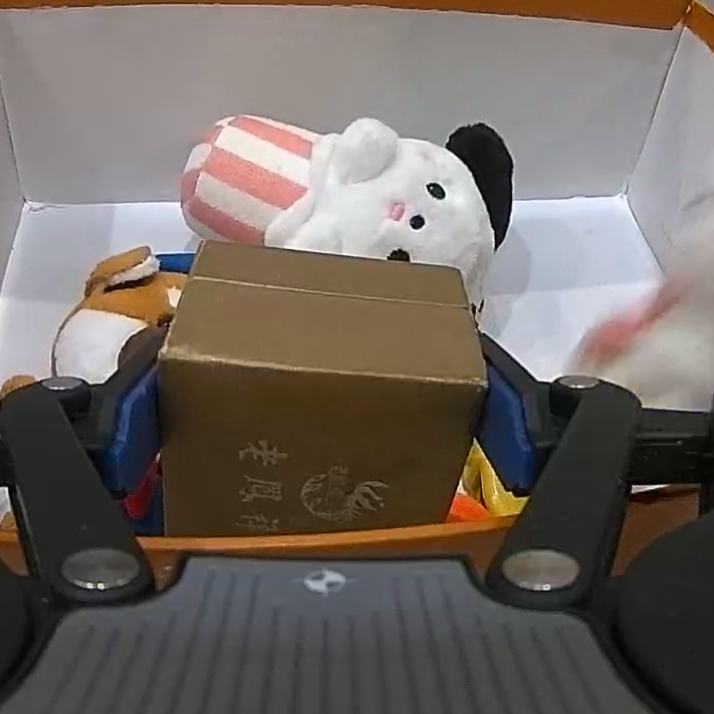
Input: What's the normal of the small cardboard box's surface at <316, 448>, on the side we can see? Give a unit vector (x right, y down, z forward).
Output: (0.04, 0.55, -0.83)
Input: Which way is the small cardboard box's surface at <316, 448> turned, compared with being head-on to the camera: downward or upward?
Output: Down.
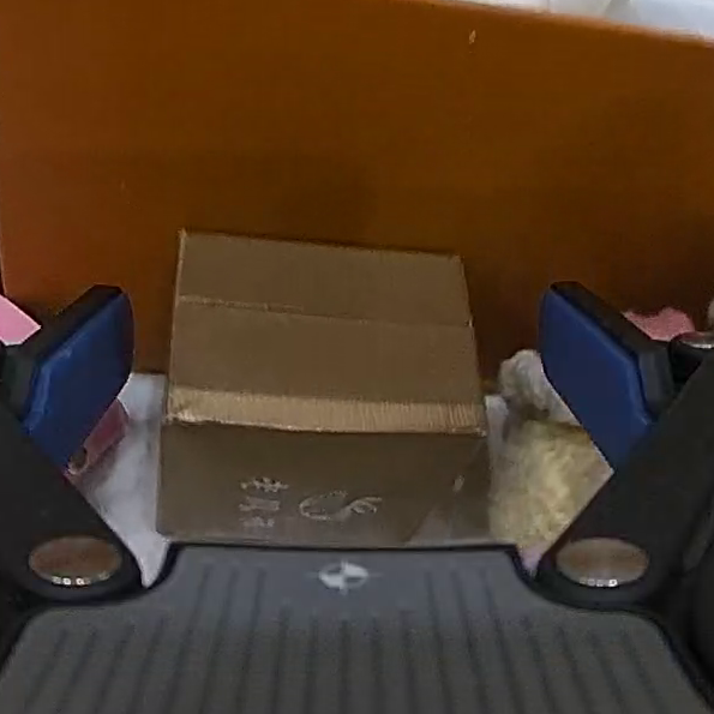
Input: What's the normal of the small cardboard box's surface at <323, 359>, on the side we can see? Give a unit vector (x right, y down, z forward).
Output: (0.21, -0.50, -0.84)
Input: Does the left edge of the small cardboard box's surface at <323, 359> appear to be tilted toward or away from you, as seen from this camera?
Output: Toward.
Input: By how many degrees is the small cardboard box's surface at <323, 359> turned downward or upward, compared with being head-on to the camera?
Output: Up by 30°.
